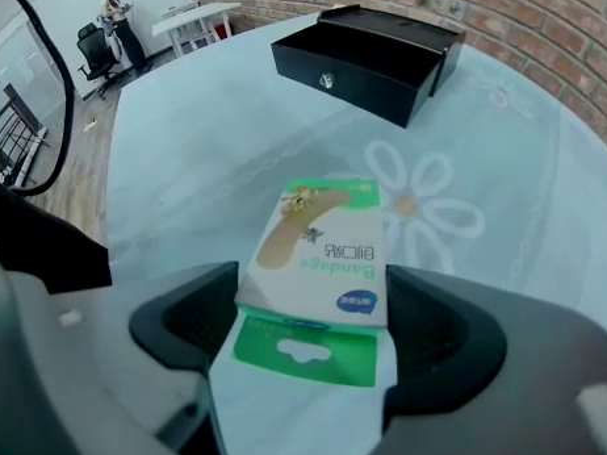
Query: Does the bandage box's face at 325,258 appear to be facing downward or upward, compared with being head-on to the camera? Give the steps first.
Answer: Normal (right, down, forward): [-0.12, -0.64, -0.76]
Result: Up.
